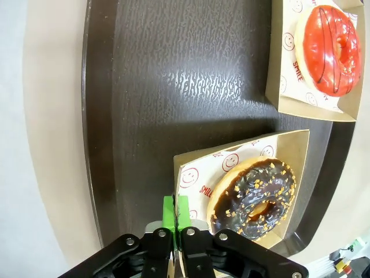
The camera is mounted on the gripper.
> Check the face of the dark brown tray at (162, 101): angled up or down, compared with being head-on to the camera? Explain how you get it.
Normal (right, down, forward): [0.20, 0.32, -0.93]
Result: Down.
